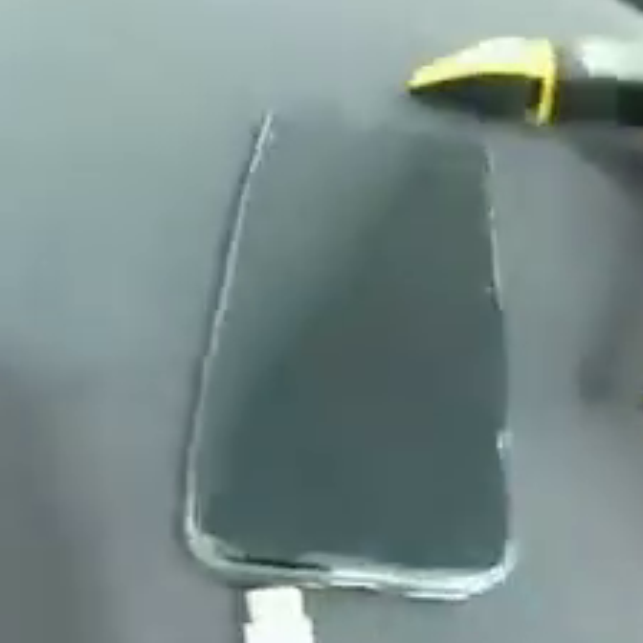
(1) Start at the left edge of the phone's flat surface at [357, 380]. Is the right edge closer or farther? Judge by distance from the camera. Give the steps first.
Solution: Normal (right, down, forward): x=0.16, y=-0.60, z=-0.79
Result: farther
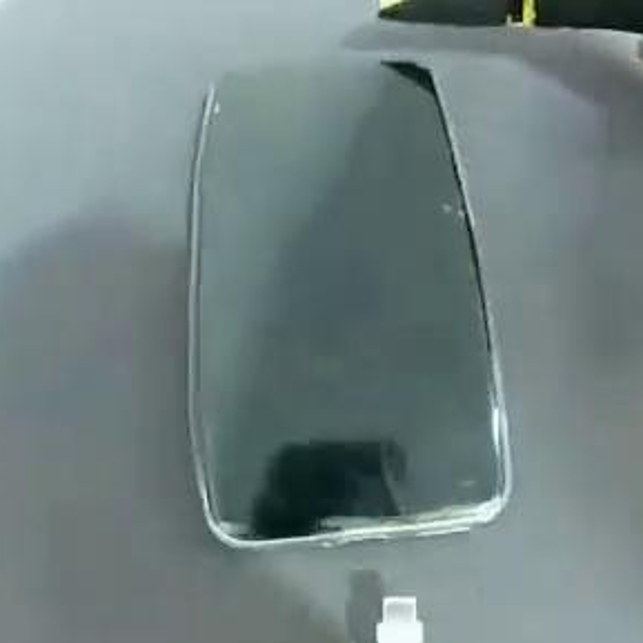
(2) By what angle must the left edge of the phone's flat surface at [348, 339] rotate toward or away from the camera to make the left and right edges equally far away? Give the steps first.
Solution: Normal (right, down, forward): x=0.01, y=-0.39, z=-0.92
Result: turn it 4° away from the camera
